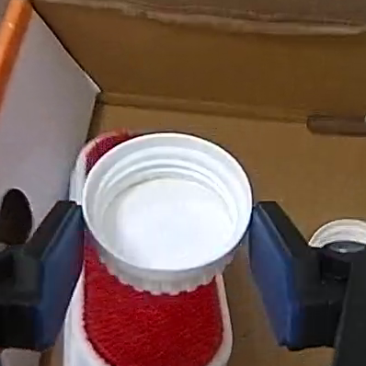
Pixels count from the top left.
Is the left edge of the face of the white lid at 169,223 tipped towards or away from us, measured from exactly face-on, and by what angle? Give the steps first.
Normal (right, down, forward): (0.02, -0.58, -0.81)
Result: 0°
